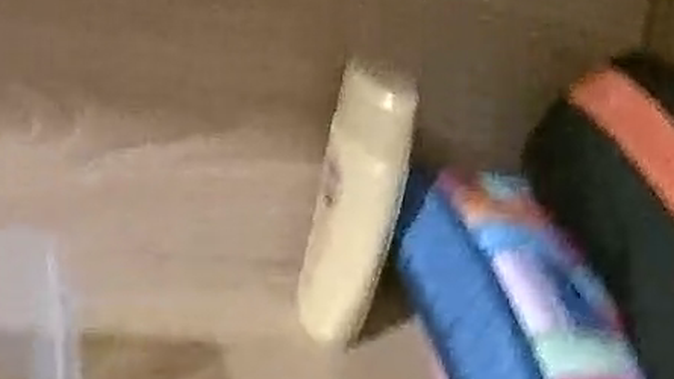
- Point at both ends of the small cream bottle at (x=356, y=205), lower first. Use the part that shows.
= (x=321, y=341) and (x=382, y=67)
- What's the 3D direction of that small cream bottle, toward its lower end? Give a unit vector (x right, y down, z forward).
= x=-0.23, y=0.87, z=0.44
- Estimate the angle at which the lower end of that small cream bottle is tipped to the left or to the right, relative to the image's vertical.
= 13° to the left
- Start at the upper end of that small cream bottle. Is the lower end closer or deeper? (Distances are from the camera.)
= deeper
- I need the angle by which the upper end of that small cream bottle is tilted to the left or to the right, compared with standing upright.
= 1° to the left
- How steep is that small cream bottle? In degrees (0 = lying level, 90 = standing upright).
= 89°
